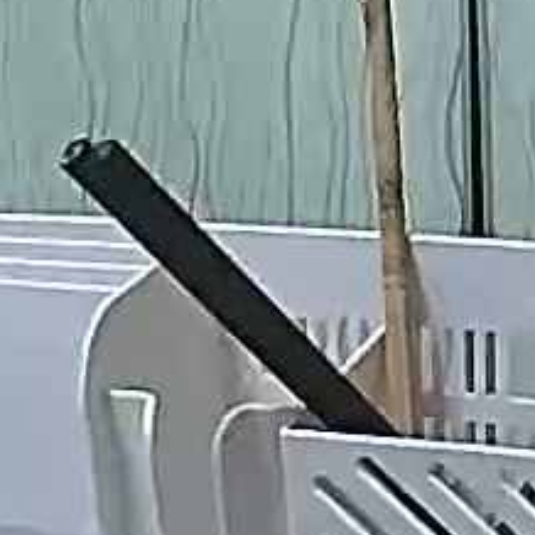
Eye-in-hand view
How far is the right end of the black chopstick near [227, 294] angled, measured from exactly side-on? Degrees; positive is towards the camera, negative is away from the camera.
-26
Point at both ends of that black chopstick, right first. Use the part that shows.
[381, 447] and [74, 141]
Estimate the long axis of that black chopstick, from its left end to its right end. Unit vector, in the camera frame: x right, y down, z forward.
(0.63, 0.65, 0.43)
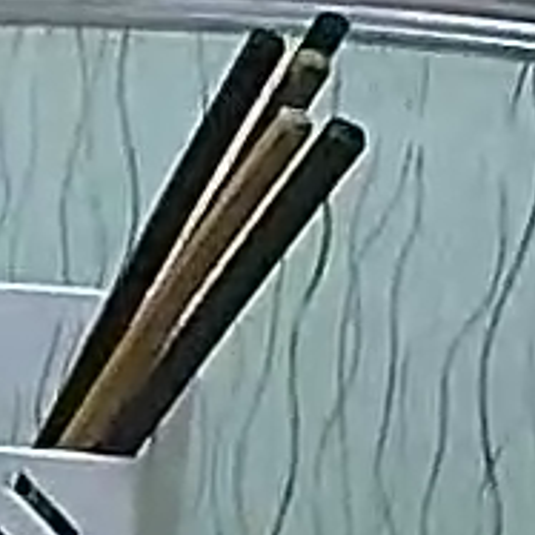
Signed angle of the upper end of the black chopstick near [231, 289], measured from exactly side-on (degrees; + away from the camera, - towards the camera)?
-36
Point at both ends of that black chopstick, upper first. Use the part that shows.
[354, 125] and [111, 457]
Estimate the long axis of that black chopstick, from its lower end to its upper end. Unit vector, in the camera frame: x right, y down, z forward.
(0.48, -0.68, -0.56)
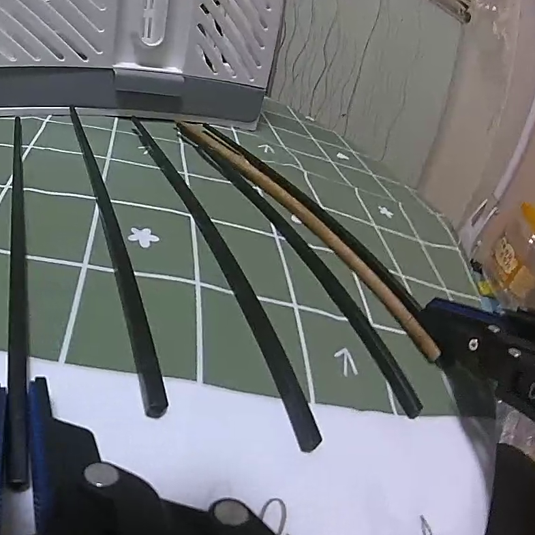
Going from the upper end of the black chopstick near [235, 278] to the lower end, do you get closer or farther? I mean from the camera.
closer
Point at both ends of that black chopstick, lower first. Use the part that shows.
[313, 449] and [132, 119]
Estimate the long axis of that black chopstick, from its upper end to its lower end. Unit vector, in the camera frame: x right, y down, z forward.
(0.45, 0.68, -0.58)
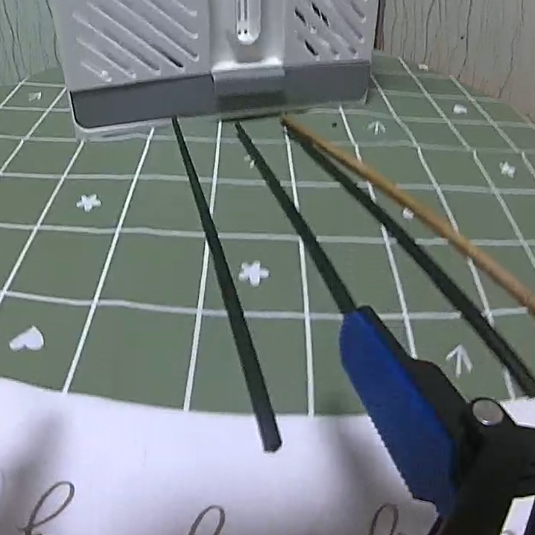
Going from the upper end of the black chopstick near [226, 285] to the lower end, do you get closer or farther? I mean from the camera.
closer
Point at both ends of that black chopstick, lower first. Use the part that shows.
[274, 451] and [173, 118]
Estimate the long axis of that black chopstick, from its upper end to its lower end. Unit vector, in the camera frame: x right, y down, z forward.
(0.29, 0.72, -0.63)
